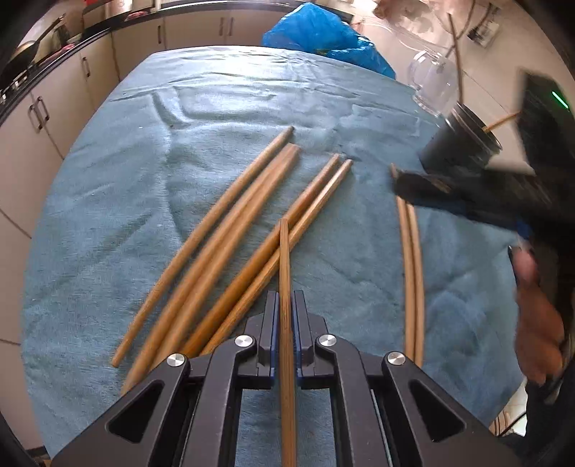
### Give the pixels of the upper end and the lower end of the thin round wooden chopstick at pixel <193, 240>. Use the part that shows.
<294, 127> and <113, 366>

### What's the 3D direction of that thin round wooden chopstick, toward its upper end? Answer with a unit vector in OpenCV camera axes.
[0.44, -0.74, 0.50]

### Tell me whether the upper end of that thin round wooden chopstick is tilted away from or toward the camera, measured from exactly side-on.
Away.

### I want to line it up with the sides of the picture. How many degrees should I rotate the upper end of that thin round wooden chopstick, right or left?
Turn it left by 37 degrees.

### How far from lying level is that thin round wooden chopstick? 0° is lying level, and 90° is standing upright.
0 degrees.

